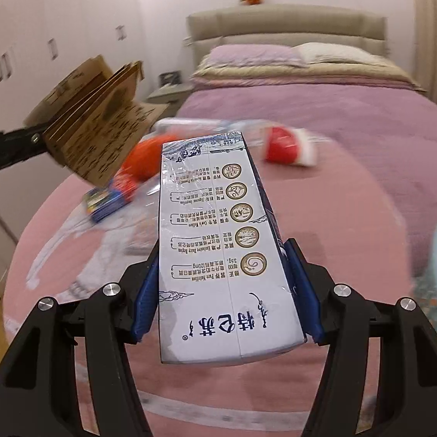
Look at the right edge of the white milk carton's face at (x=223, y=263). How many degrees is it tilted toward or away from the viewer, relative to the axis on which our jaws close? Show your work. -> Normal (right, down, forward): x=-0.11, y=-0.59, z=-0.80
Line between the fingertips: x=1.00, y=0.01, z=-0.04
Result: Toward by 4 deg
